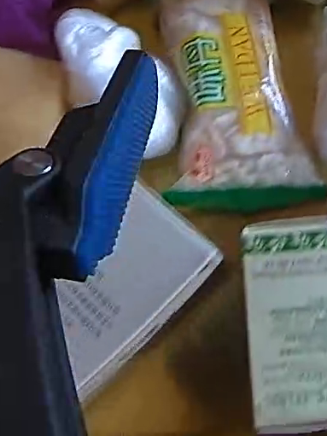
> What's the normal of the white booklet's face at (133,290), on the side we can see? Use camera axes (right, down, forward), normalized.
(-0.17, -0.15, -0.97)
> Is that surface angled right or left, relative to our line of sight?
left
